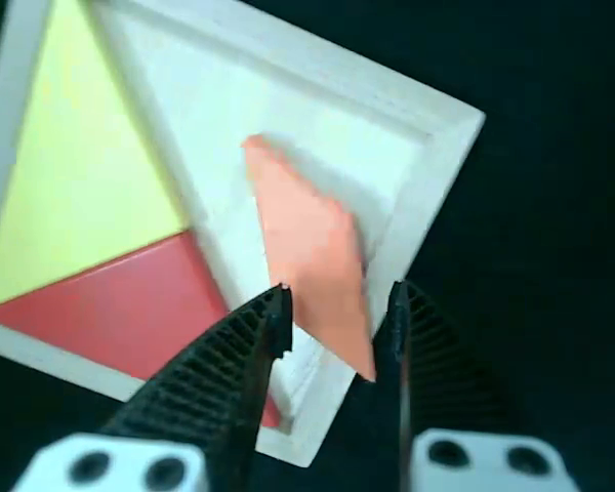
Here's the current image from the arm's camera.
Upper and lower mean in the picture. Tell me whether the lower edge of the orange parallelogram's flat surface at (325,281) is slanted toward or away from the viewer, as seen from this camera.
away

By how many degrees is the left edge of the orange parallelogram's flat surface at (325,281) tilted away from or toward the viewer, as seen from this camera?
away by 4 degrees

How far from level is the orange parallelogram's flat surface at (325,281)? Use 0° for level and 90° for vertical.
5 degrees

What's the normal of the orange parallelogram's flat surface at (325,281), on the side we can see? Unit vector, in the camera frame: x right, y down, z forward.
(-0.11, 0.25, -0.96)

